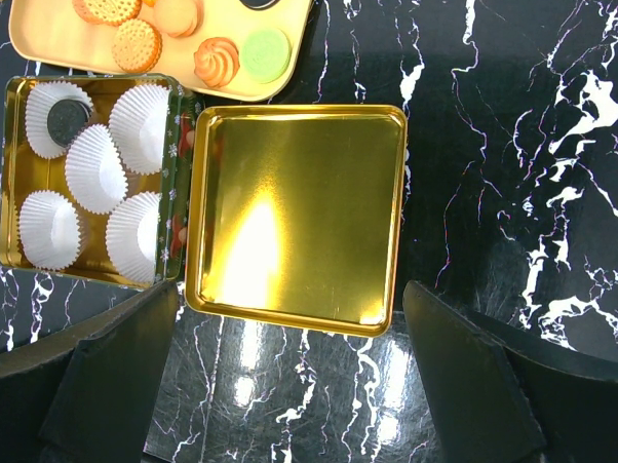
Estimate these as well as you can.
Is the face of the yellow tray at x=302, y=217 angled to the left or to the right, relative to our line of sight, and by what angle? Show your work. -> Normal (right, down, forward): [-0.25, 0.00, -0.97]
Result: left by 15 deg
